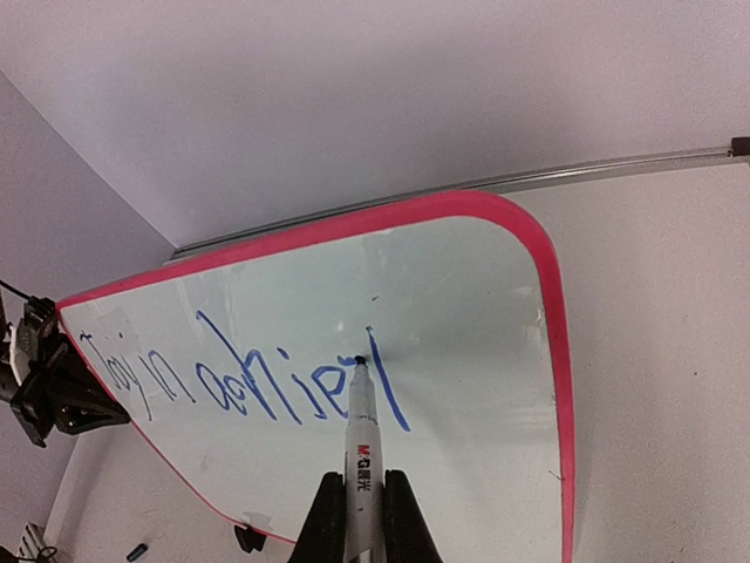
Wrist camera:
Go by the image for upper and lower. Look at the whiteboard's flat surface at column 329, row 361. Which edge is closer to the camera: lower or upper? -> Upper.
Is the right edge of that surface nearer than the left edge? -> Yep.
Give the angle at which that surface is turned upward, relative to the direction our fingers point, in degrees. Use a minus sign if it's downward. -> -6
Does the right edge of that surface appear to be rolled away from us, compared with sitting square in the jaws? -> Nope.
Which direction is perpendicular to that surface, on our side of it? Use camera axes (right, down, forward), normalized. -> x=-0.36, y=0.50, z=-0.79
